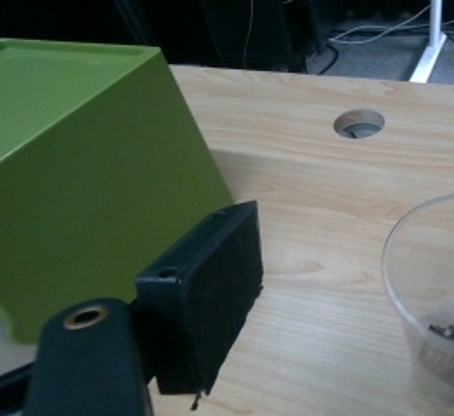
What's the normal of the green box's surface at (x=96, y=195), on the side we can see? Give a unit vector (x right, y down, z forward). (0.81, 0.15, -0.57)
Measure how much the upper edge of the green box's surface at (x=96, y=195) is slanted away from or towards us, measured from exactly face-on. 10 degrees towards
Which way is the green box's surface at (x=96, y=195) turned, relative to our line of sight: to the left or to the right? right
